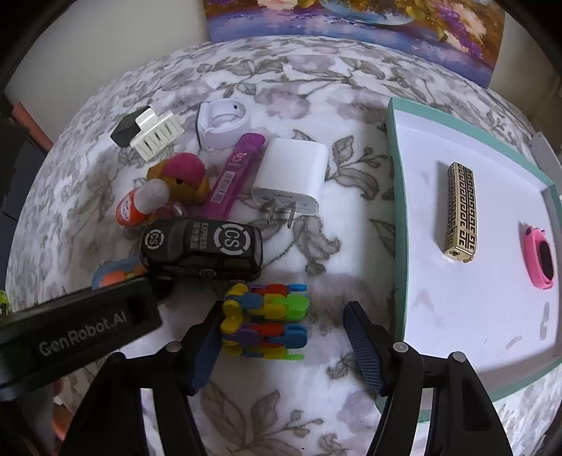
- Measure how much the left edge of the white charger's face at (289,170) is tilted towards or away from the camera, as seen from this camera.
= 5° away from the camera.
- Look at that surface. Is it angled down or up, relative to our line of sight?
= Up.
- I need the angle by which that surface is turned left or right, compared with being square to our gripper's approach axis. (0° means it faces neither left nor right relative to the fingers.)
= 6° left.
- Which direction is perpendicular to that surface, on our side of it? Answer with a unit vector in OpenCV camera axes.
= (-0.10, -0.36, -0.93)
